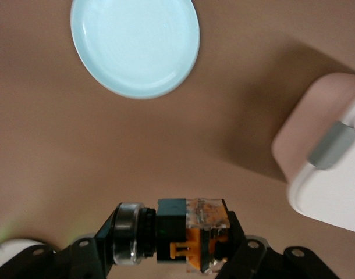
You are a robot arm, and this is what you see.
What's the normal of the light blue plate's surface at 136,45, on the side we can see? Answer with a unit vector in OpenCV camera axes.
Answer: (0.04, 0.44, -0.89)
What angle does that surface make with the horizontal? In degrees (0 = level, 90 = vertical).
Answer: 1°
